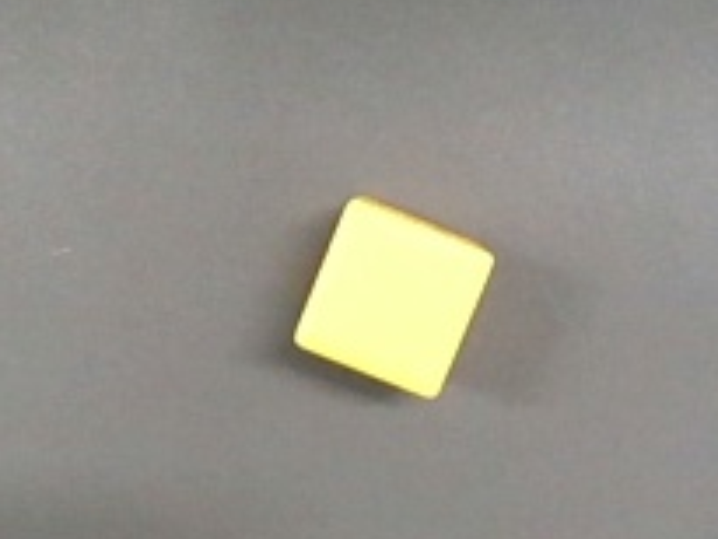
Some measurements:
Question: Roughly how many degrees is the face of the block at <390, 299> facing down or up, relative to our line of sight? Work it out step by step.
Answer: Normal (right, down, forward): [0.04, 0.09, -1.00]
Result: 6 deg down

